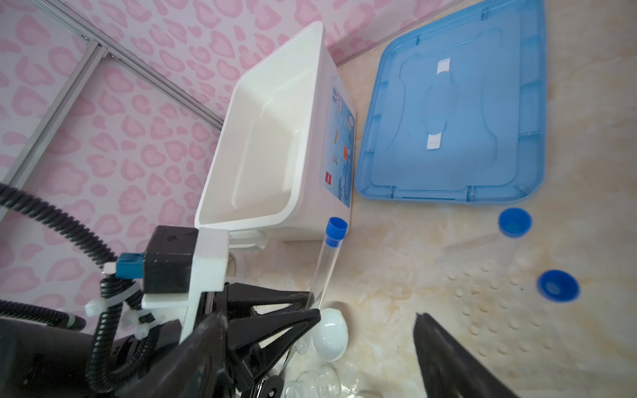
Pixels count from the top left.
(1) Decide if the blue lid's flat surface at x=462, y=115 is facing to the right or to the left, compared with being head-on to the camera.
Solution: left
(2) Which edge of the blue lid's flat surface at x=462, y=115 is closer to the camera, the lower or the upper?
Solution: lower
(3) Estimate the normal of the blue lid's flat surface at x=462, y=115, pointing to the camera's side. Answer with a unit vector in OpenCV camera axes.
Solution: x=-0.58, y=-0.35, z=-0.73
